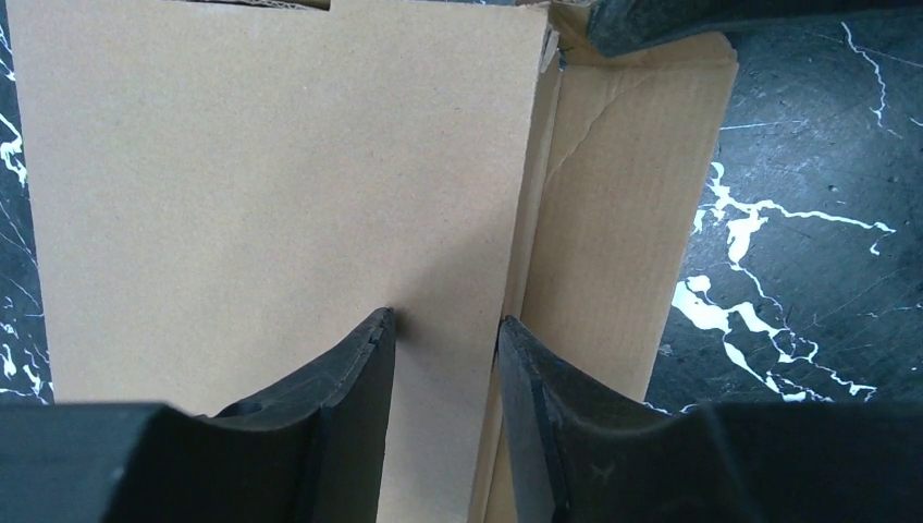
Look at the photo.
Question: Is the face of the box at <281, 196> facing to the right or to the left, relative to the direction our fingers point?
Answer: Left

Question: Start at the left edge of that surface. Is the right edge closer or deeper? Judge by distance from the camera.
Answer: Closer

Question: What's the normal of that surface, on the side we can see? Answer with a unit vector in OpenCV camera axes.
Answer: (-0.22, 0.23, -0.95)

